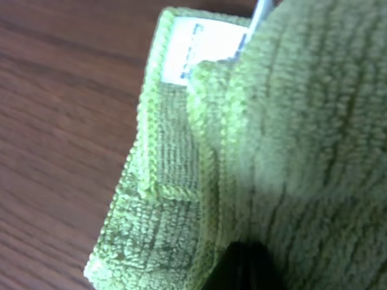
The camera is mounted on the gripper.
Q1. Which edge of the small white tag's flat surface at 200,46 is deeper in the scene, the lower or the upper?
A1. upper

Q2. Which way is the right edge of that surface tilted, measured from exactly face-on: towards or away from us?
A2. towards

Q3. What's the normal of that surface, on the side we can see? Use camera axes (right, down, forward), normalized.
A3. x=-0.26, y=-0.10, z=-0.96

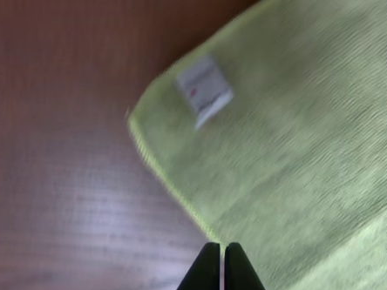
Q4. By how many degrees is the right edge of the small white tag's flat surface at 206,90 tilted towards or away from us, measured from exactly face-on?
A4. 4 degrees away

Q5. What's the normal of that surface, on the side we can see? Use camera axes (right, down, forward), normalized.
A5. x=0.03, y=0.13, z=-0.99

